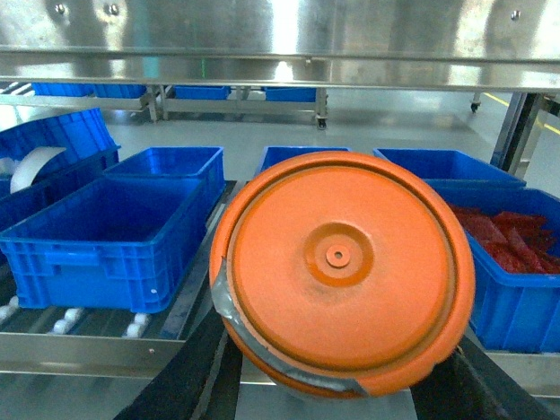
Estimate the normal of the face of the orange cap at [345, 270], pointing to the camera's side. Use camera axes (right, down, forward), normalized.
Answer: x=-0.04, y=-0.22, z=-0.98
